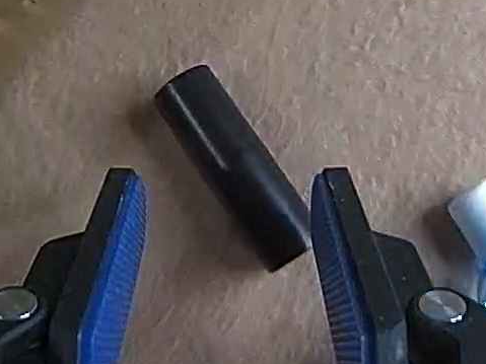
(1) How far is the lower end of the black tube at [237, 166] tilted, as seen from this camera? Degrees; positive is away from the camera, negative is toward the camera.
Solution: -6
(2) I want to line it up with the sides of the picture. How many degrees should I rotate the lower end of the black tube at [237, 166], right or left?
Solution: turn it 34 deg left
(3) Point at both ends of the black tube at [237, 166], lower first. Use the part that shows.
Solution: [298, 258] and [176, 74]
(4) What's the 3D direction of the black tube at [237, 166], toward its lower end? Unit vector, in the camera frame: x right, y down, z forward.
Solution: x=0.55, y=0.83, z=-0.08
